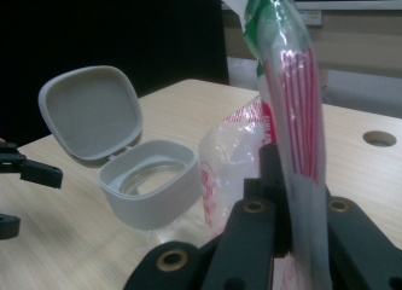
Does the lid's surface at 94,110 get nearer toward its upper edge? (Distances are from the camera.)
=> Yes
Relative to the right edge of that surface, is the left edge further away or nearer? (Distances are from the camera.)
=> Nearer
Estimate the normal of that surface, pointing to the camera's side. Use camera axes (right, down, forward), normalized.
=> [0.73, 0.25, -0.63]
